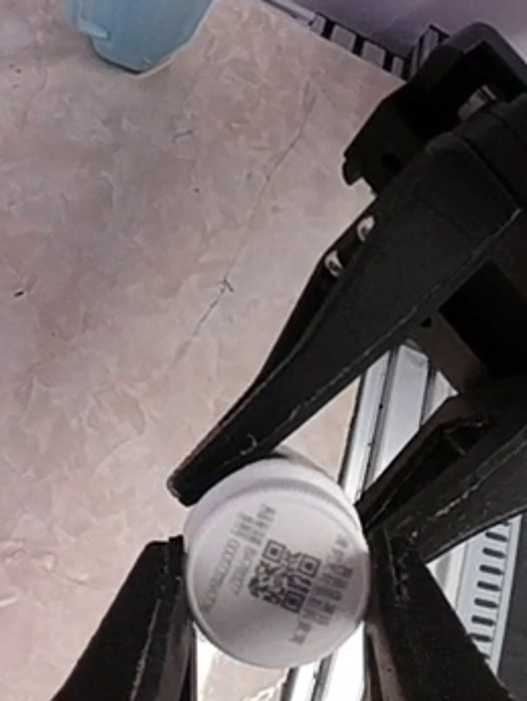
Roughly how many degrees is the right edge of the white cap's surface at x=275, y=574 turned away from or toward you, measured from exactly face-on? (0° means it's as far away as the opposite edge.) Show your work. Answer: Normal (right, down, forward): x=0.06, y=-0.10, z=-0.99
Result: away by 4 degrees
